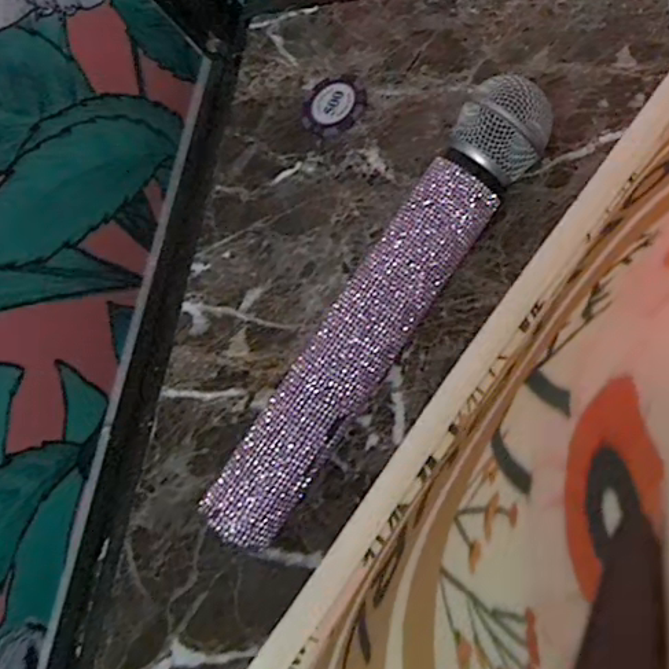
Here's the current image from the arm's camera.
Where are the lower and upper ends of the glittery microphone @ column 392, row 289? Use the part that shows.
column 221, row 535 and column 534, row 85

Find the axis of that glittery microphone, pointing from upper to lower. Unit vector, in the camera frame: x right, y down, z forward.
x=-0.58, y=0.81, z=0.04

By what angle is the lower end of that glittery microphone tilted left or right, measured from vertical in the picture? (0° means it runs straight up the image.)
35° left

